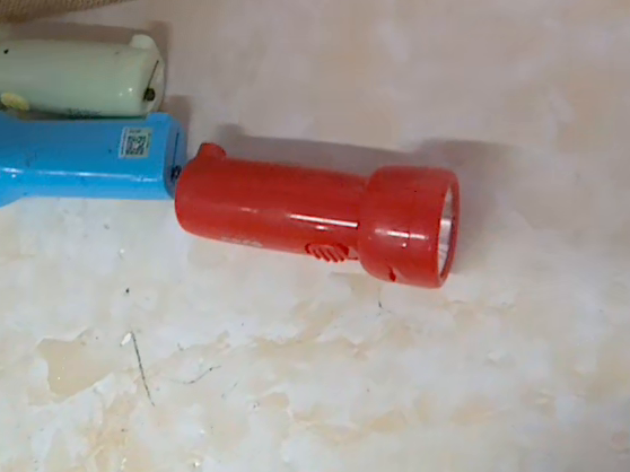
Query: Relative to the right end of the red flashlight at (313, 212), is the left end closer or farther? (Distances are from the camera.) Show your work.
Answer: Ends: left (175, 190); right (455, 233)
Axis, right to left (right, down, forward): x=-0.91, y=-0.14, z=0.39
Result: Farther
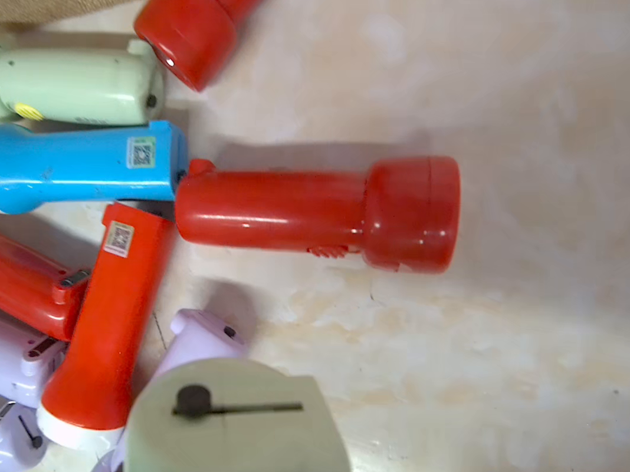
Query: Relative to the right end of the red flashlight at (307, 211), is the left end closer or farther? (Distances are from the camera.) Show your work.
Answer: Ends: left (175, 206); right (459, 218)
Axis, right to left (right, down, forward): x=-0.98, y=-0.07, z=0.16
Result: Farther
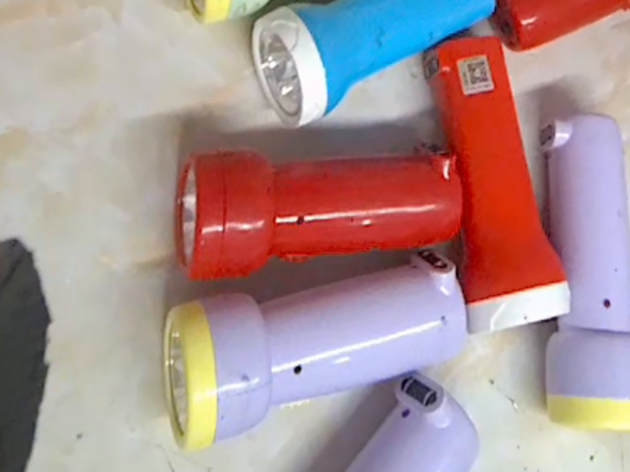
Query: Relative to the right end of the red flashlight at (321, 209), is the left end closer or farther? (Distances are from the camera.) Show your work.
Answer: Ends: left (176, 220); right (461, 199)
Axis, right to left (right, down, forward): x=-0.93, y=0.05, z=-0.37
Result: Closer
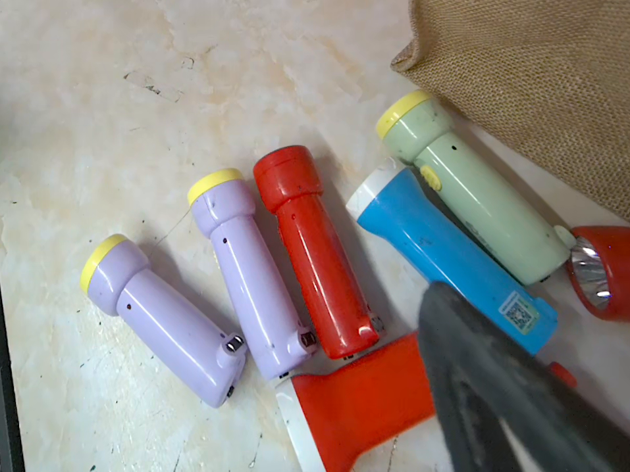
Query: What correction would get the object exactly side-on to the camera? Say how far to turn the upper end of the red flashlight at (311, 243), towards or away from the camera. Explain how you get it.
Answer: Ends: upper (276, 150); lower (354, 354)
Axis, lower to upper (right, down, forward): x=-0.36, y=-0.92, z=0.17
Result: Turn it 9° towards the camera
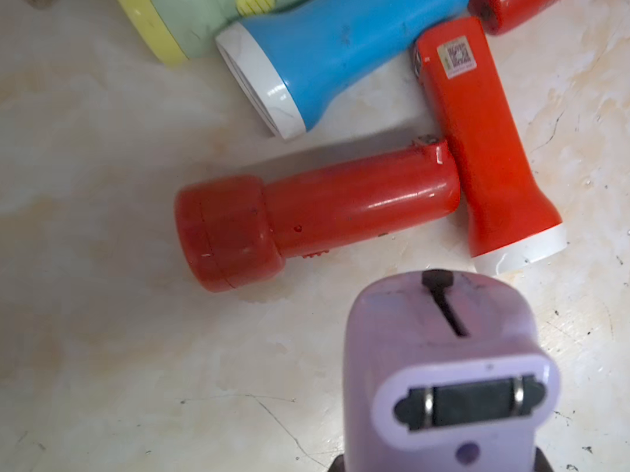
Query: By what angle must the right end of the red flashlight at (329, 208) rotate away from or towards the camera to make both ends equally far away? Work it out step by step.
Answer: Ends: right (457, 170); left (183, 251)
Axis, left to right (right, down, forward): x=0.95, y=-0.30, z=0.00
Result: Turn it 4° towards the camera
